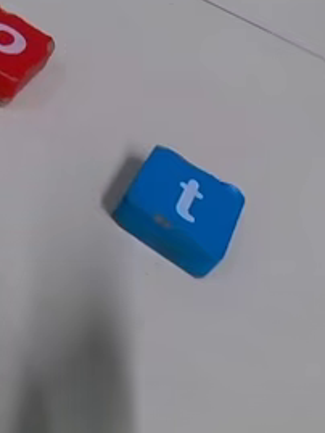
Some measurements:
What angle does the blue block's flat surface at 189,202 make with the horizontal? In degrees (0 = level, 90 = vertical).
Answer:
5°
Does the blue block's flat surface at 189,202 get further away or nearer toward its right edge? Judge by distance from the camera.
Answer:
Further away
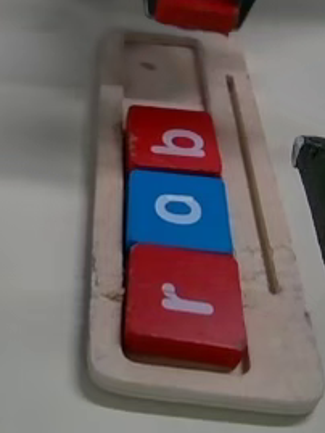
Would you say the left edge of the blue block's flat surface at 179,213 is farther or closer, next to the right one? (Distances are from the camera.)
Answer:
Closer
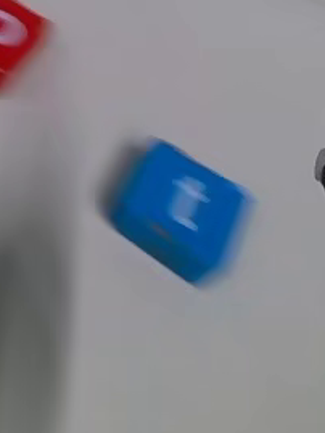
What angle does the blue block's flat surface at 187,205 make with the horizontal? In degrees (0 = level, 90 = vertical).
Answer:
9°
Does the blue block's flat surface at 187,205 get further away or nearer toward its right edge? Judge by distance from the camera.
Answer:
Further away
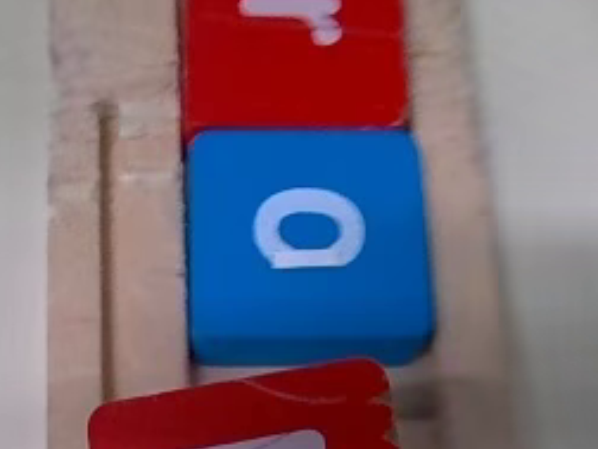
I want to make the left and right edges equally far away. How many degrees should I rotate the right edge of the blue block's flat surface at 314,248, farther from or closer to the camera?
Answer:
Turn it 7° closer to the camera
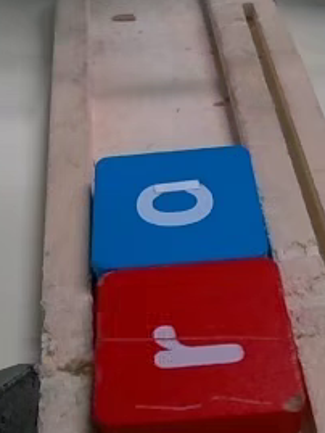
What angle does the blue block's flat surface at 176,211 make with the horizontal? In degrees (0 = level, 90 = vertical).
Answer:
4°
